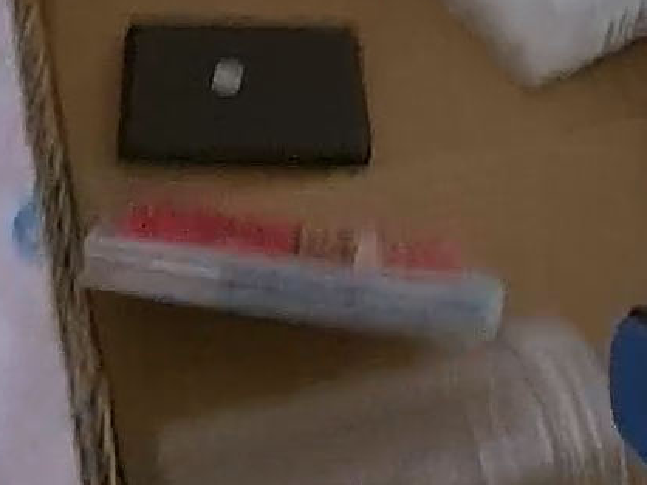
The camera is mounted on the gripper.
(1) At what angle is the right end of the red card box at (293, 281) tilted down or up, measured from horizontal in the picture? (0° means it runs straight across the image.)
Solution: 10° down
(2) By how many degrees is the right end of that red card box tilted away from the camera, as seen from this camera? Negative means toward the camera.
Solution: -8
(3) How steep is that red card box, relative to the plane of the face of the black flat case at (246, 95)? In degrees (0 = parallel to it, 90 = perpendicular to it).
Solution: 7°
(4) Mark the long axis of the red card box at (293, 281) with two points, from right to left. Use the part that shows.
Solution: (504, 317) and (82, 240)
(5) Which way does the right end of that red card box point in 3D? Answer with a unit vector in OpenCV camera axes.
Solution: x=0.98, y=0.17, z=-0.11
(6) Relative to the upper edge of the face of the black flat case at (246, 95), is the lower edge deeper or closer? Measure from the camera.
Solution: Closer
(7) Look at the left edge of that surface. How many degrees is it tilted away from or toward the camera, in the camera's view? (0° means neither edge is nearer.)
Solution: 5° toward the camera
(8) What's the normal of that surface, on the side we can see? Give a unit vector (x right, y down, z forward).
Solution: x=0.12, y=-0.54, z=-0.83
